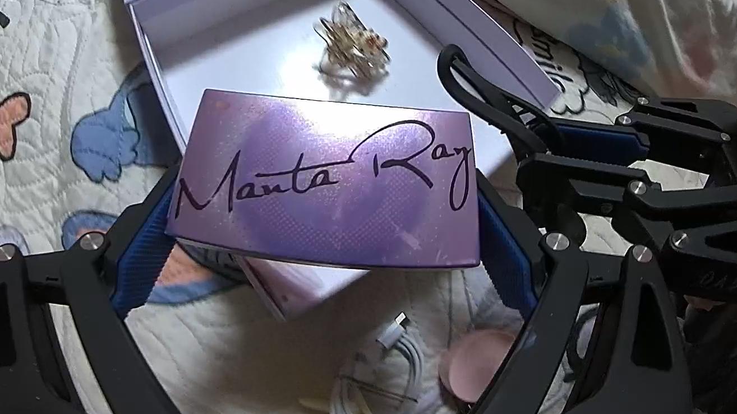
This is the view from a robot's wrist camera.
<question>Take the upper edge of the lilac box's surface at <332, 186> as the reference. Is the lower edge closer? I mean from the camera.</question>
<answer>Yes</answer>
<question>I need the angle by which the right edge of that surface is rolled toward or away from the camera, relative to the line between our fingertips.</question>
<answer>1 degree toward</answer>
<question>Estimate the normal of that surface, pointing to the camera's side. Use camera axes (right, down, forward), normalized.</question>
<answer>[0.12, -0.24, -0.96]</answer>
